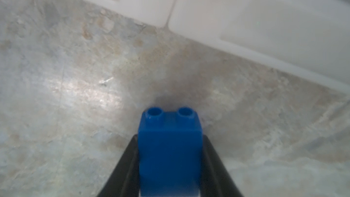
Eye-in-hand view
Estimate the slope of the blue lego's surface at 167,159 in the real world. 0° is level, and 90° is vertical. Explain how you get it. Normal (right, down, forward): [0.05, 0.35, -0.94]
Up: [0.04, 0.45, -0.89]
Result: 7 deg
